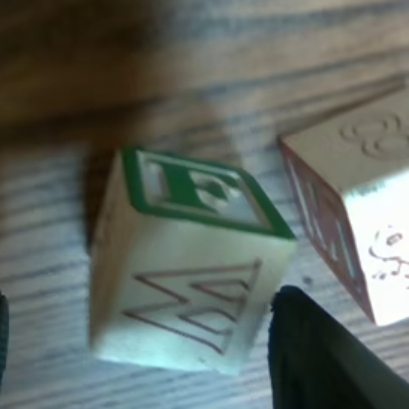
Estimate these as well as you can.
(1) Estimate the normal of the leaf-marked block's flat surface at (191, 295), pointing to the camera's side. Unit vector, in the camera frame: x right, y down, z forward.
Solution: x=0.20, y=0.43, z=-0.88
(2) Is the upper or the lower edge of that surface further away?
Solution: the lower edge
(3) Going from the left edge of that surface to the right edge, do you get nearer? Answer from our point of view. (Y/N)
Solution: N
